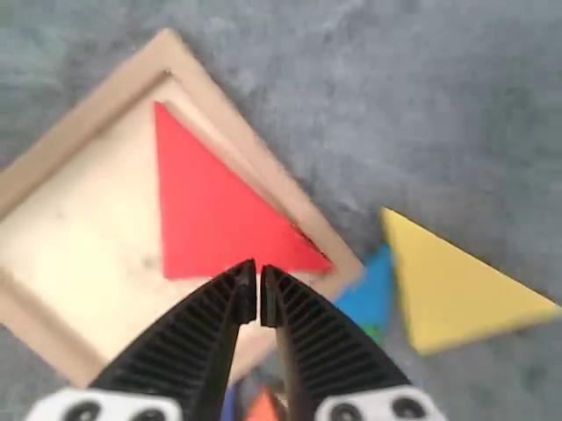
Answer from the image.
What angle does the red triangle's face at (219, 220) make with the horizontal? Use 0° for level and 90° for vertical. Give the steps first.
Normal (right, down, forward): x=0.08, y=0.24, z=-0.97
Up: x=0.09, y=0.17, z=-0.98
Result: 4 degrees
